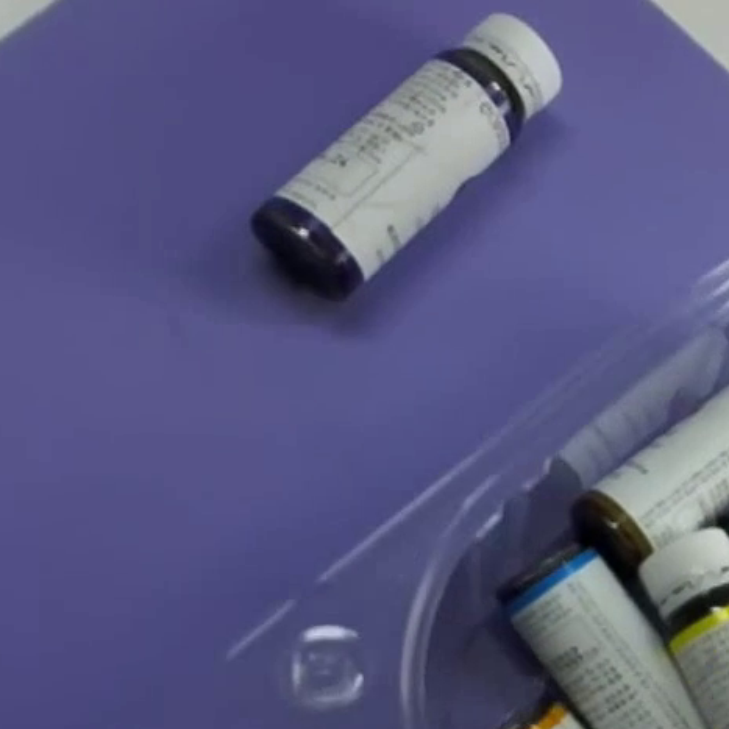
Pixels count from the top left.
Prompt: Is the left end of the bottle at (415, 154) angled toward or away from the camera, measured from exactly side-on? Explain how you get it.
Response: Ends: left (286, 272); right (542, 39)
Axis, right to left (right, down, forward): x=-0.65, y=0.71, z=-0.28
Result: toward the camera

